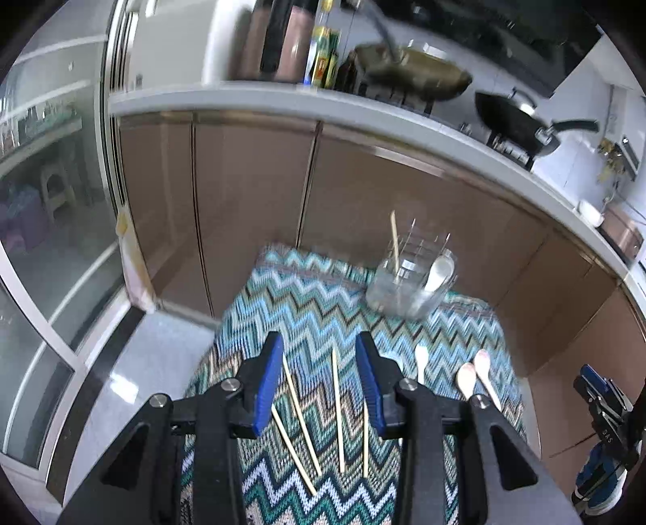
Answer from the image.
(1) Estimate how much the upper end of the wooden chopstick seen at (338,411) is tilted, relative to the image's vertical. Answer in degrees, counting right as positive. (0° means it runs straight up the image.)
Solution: -4
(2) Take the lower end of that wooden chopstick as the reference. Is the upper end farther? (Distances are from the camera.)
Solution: yes
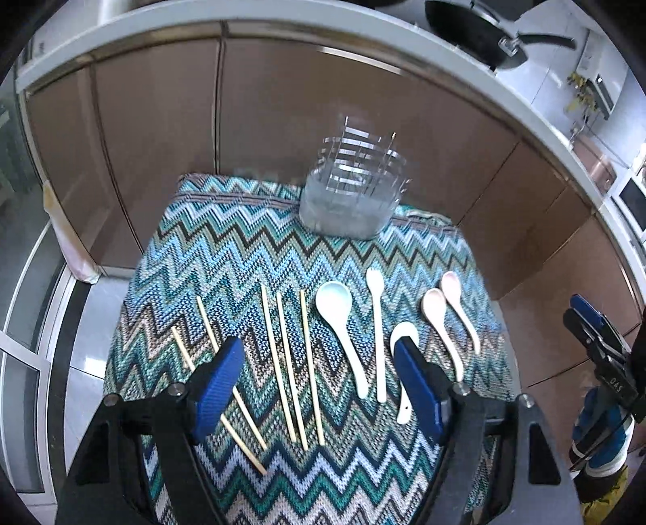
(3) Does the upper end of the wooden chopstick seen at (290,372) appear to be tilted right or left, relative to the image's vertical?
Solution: left
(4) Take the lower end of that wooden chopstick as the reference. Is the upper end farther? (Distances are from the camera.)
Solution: yes
